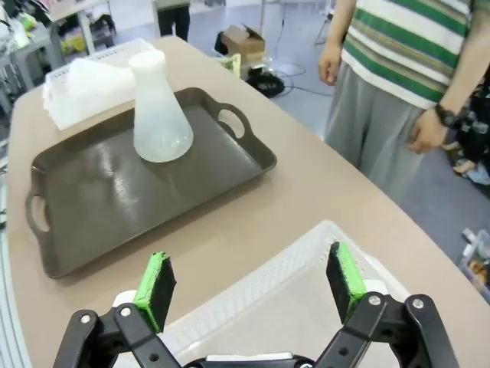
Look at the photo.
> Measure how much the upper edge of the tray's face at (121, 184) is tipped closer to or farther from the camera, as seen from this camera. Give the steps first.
Normal (right, down, forward): (0.02, -0.64, -0.77)
Result: Farther by 42 deg
